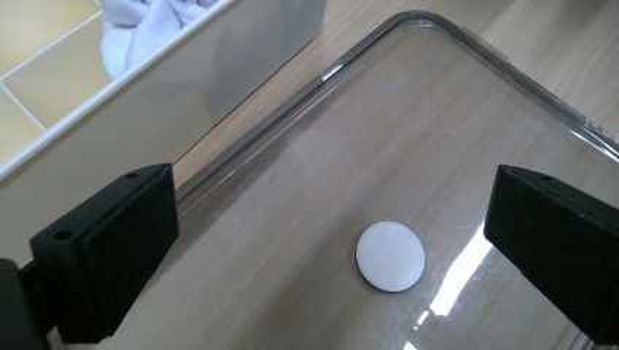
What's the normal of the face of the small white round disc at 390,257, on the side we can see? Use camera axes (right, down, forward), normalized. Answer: [0.00, -0.35, -0.94]
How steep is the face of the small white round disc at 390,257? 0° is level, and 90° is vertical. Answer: 2 degrees
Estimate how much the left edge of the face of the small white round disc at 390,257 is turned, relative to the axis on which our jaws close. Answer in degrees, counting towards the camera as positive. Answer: 0
